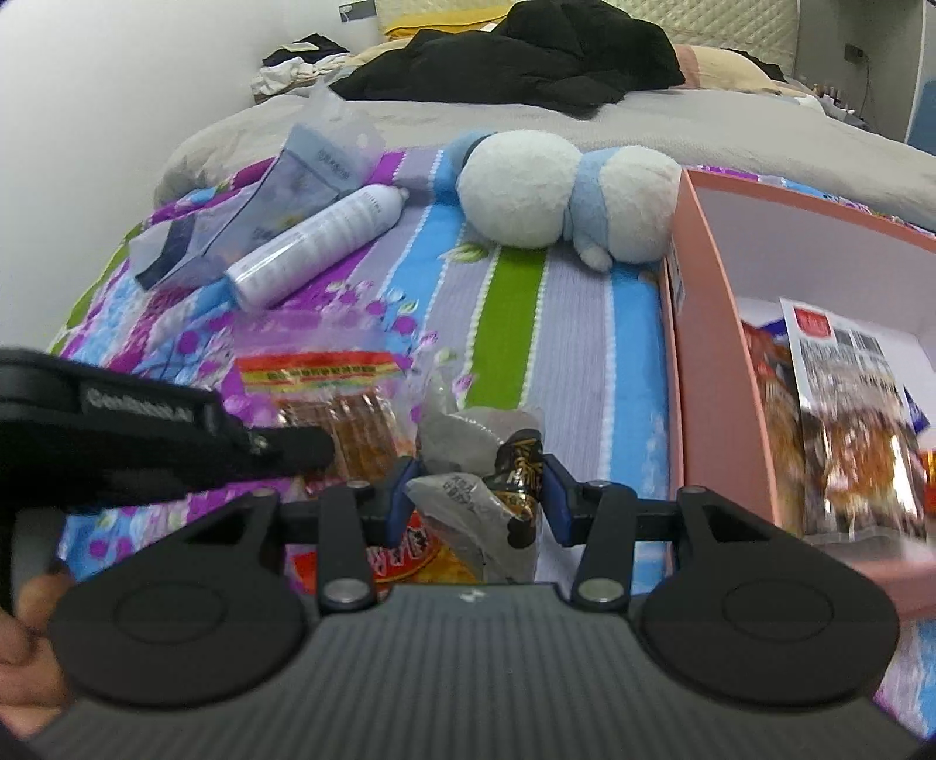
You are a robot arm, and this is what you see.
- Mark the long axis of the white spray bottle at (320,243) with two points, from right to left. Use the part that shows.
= (408,192) and (235,301)
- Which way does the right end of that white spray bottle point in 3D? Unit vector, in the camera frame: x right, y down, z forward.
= (0.64, -0.62, 0.46)
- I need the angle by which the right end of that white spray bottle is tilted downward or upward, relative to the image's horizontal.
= 32° up.
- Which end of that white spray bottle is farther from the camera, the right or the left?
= Right.
